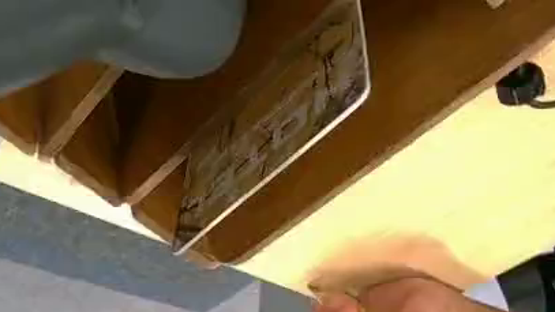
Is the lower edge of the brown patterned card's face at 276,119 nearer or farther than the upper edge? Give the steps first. Normal (right, down, forward): [-0.70, -0.60, -0.40]
Result: Nearer.
